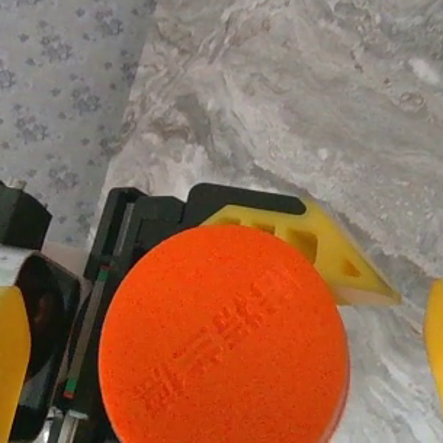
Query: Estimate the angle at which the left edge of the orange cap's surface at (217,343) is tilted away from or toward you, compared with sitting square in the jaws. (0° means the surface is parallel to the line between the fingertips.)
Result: 9 deg away
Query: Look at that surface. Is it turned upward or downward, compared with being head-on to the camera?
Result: Up
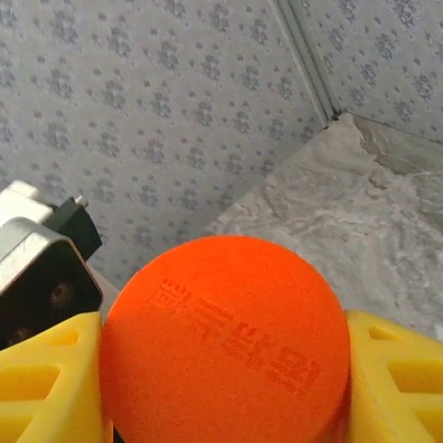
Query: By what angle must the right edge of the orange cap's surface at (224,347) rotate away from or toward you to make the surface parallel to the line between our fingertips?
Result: Turn it 3 deg away from me
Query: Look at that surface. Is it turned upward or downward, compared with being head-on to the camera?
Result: Up
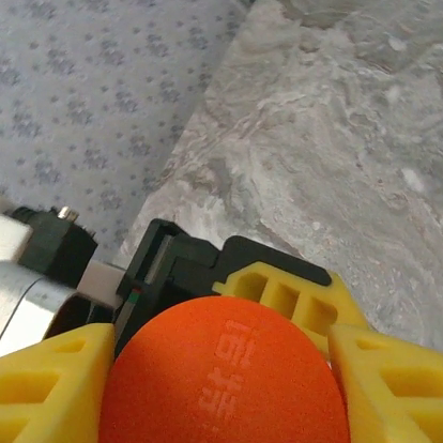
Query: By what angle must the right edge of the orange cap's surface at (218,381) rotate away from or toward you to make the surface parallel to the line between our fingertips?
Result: Turn it 5 deg away from me
